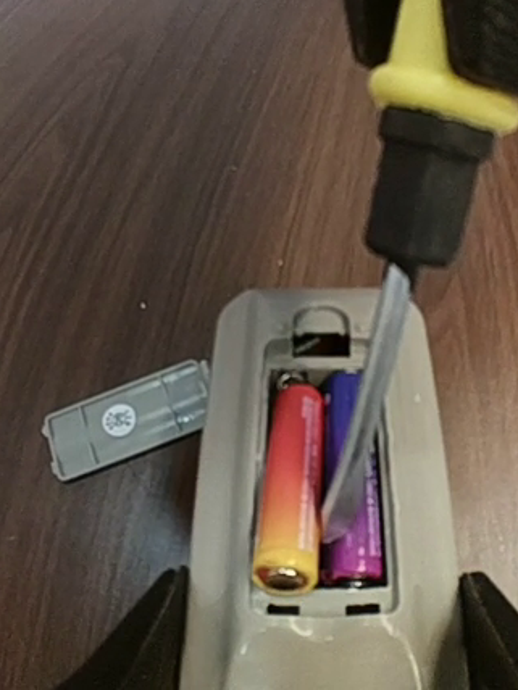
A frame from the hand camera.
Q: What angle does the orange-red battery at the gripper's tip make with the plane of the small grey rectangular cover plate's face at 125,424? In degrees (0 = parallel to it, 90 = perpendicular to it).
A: 20 deg
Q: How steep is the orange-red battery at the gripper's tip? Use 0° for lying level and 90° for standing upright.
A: 21 deg
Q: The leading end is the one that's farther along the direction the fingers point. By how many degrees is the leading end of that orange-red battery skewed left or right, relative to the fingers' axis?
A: 0 deg
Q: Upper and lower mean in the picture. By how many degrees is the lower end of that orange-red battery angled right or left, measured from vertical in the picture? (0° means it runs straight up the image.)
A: 4 deg left
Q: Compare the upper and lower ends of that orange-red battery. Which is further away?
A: the upper end
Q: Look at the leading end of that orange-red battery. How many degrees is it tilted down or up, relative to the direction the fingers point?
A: 12 deg up
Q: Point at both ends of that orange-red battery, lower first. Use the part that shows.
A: 284,594 and 297,377
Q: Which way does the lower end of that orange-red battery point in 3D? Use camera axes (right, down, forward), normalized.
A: (-0.10, 0.64, -0.77)
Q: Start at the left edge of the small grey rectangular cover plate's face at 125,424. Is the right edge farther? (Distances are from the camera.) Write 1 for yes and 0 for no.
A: 0
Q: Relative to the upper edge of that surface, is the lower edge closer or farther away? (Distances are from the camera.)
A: closer
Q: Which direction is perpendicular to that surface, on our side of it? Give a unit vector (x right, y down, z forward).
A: (-0.08, -0.51, -0.86)
